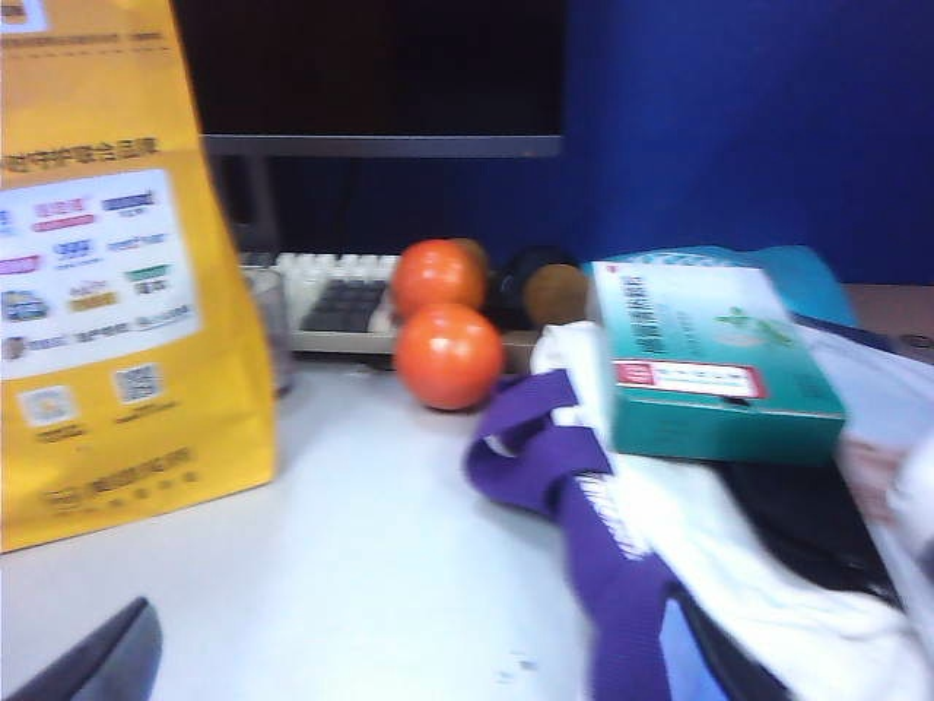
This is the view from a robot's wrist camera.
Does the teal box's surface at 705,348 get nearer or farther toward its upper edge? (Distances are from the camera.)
Farther
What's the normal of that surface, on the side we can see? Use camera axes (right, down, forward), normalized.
[0.01, -0.82, -0.57]
